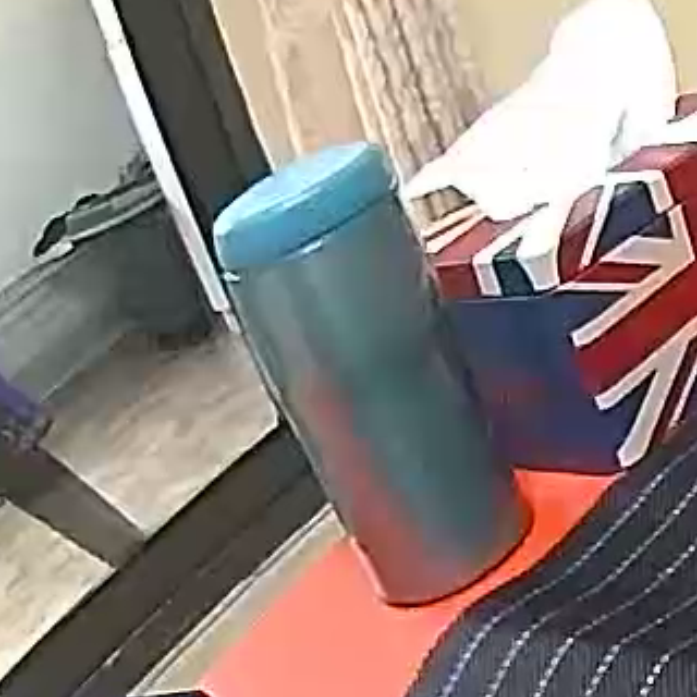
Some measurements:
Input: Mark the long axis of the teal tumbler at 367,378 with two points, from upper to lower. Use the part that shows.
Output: 293,163 and 452,592
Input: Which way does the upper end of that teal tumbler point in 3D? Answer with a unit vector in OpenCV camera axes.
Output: (-0.37, -0.88, -0.30)
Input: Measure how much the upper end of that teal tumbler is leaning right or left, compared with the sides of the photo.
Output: 20° left
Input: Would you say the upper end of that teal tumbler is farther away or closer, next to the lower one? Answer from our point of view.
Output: closer
